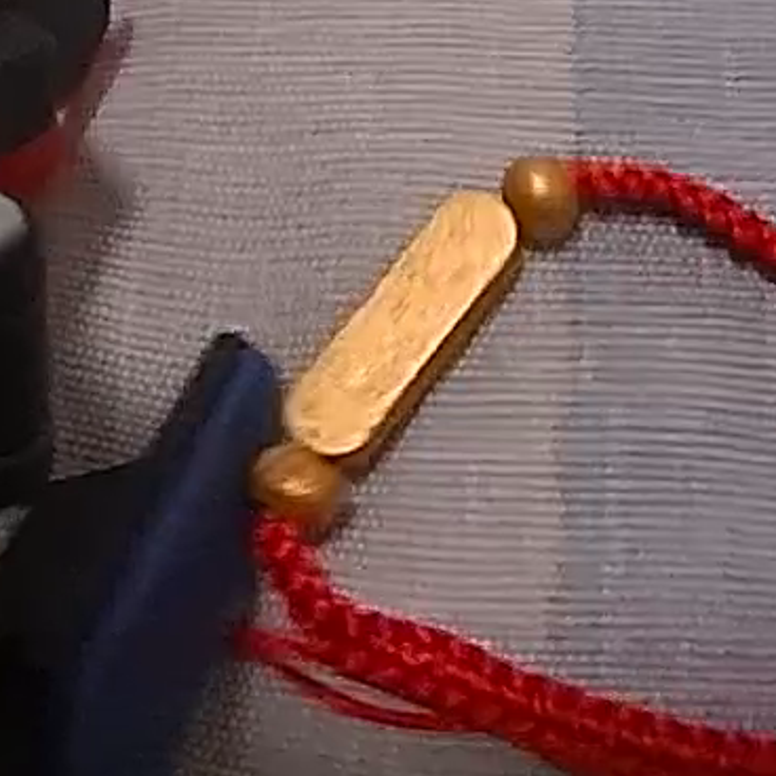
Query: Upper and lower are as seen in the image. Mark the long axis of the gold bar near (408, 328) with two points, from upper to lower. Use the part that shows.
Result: (507, 204) and (308, 452)
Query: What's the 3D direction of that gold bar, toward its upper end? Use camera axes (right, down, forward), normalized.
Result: (0.60, -0.76, 0.22)
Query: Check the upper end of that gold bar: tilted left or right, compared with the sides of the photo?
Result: right
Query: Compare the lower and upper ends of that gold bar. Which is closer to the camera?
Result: the lower end
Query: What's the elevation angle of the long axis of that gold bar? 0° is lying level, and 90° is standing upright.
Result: 2°
